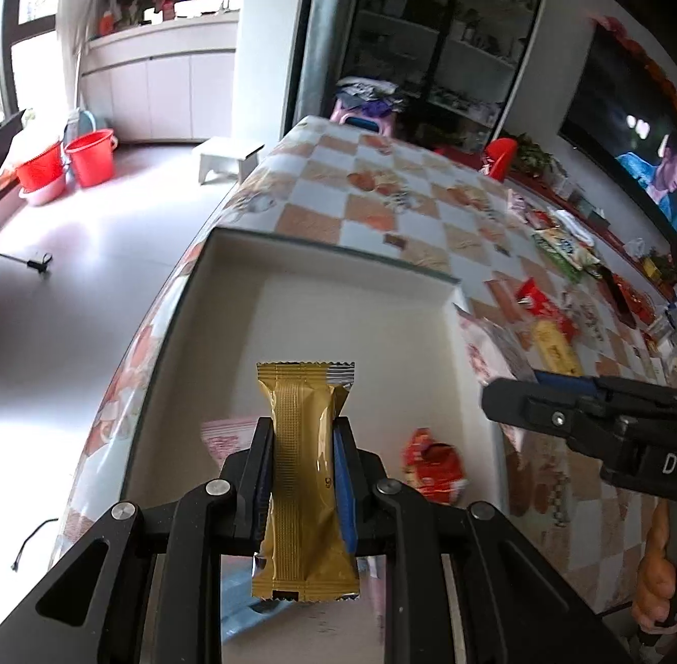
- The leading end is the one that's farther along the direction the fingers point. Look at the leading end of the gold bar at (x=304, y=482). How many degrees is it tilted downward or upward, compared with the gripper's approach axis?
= 37 degrees upward.
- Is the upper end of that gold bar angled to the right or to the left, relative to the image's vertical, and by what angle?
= 0 degrees.
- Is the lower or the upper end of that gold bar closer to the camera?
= The lower end.
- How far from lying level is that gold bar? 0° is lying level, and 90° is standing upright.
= 5 degrees.
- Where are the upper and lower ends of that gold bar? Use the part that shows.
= (x=303, y=361) and (x=305, y=602)
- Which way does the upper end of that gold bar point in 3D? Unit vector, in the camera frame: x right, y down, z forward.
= [-0.08, -0.76, 0.65]
